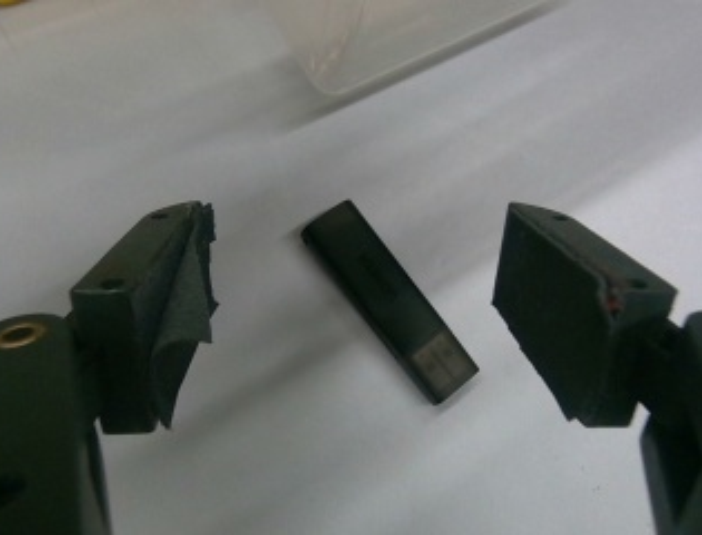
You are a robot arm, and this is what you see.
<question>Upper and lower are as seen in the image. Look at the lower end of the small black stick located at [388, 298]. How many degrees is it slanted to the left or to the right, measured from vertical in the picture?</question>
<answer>To the right by 39 deg</answer>
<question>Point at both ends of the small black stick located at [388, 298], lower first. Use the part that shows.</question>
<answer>[459, 387] and [320, 214]</answer>
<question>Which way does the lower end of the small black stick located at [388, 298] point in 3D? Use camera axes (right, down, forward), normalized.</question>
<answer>(0.62, 0.77, -0.14)</answer>
